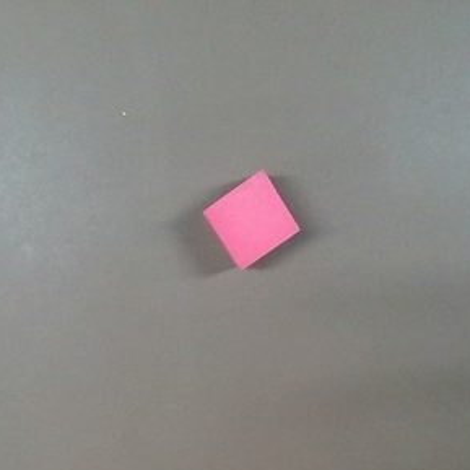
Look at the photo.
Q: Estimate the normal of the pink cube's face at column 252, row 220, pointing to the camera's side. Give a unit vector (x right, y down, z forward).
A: (-0.02, 0.04, -1.00)
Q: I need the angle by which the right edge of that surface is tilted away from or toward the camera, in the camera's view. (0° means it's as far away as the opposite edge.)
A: 0 degrees
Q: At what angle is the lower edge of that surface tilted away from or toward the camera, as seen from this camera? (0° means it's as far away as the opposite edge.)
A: 1 degree away
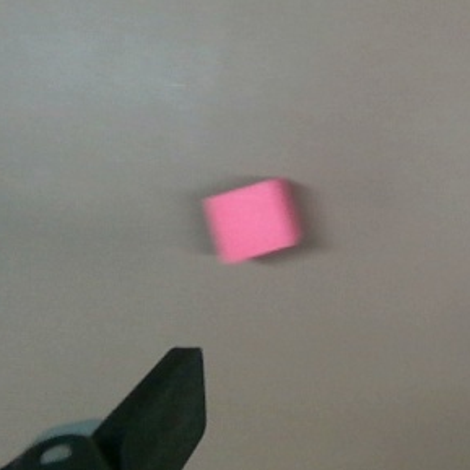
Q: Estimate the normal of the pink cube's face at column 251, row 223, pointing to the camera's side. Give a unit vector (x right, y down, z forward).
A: (-0.28, 0.13, -0.95)
